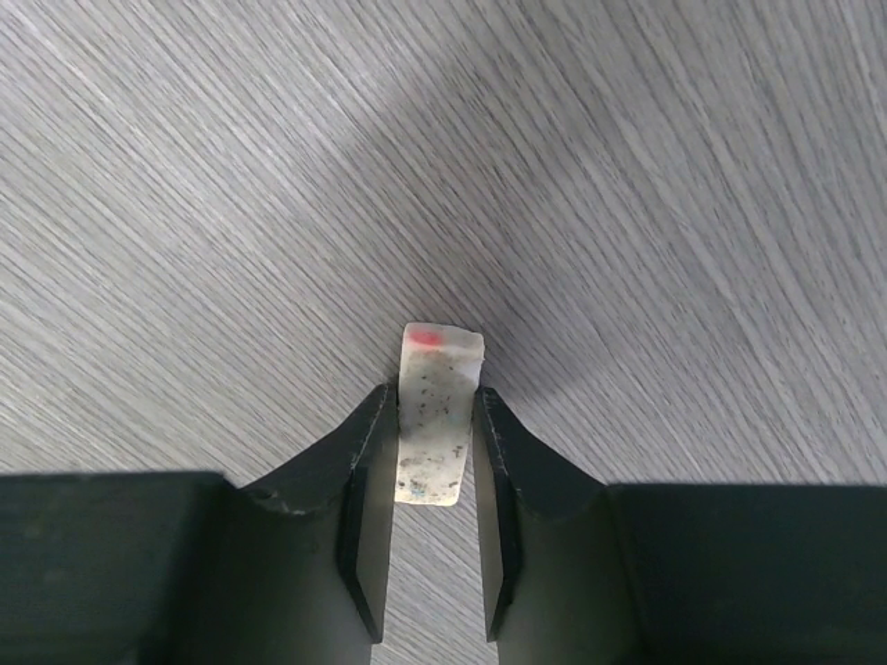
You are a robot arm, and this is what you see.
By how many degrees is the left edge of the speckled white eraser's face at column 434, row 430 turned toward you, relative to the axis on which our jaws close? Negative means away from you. 1
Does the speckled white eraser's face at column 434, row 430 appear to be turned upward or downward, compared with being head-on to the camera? down
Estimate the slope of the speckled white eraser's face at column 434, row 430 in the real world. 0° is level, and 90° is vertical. 2°
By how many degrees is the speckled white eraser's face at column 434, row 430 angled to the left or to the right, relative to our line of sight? 0°
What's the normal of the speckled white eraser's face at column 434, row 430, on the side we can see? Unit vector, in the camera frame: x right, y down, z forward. x=0.02, y=0.46, z=-0.89
